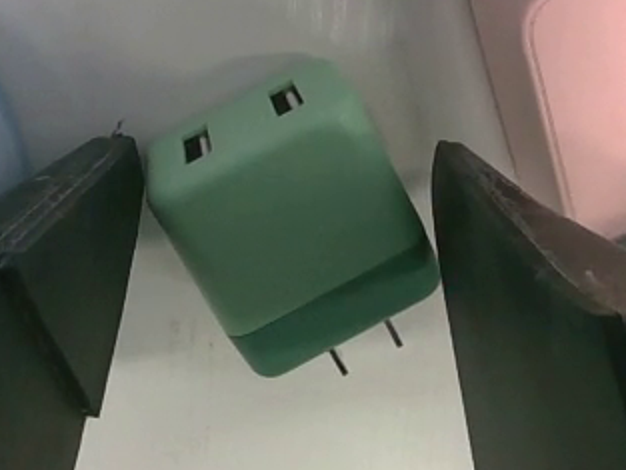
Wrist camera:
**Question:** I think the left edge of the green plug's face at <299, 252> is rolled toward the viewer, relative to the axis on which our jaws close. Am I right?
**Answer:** Yes.

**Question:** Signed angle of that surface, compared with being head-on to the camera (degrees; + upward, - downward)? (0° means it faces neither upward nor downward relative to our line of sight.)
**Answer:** -30

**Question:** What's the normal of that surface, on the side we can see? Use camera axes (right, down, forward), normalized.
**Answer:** (0.18, 0.47, -0.86)

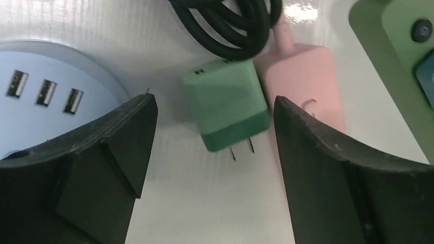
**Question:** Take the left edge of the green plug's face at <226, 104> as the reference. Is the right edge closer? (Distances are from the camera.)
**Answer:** No.

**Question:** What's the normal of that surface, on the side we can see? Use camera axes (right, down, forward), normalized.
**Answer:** (0.22, 0.34, -0.91)

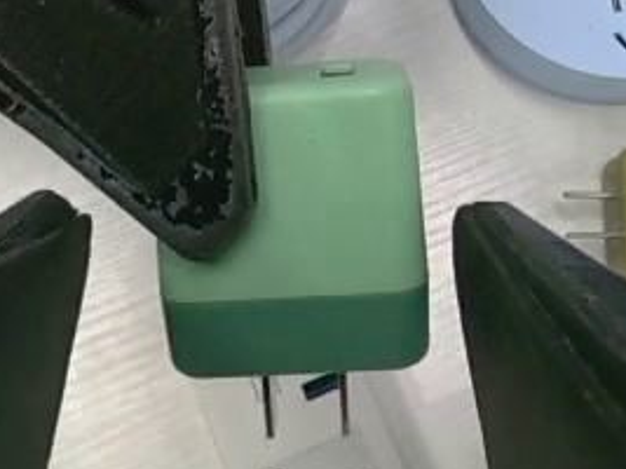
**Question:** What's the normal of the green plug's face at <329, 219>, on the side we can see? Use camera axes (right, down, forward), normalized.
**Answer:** (-0.02, 0.25, -0.97)

